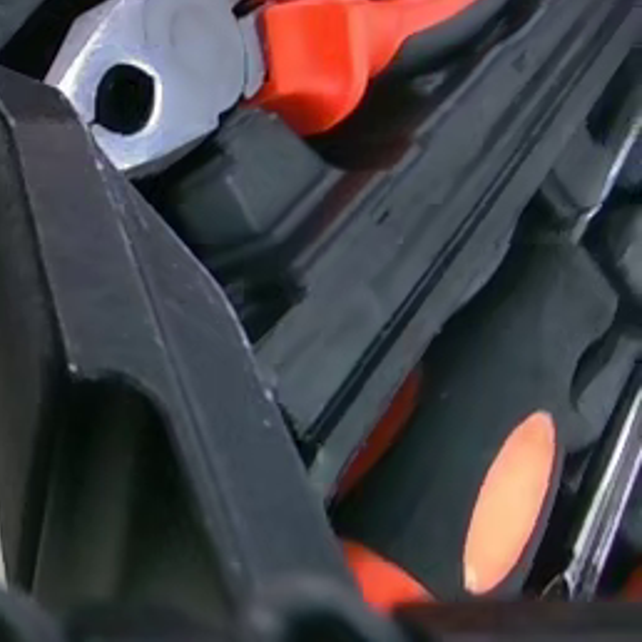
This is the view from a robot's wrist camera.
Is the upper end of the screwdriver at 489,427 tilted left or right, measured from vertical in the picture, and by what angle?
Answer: right by 27°
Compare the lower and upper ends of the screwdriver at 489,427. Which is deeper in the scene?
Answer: upper
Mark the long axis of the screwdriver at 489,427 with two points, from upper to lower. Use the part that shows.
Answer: 580,242 and 395,614
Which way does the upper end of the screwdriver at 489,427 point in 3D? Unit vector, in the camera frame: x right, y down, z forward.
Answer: (0.46, -0.73, 0.51)
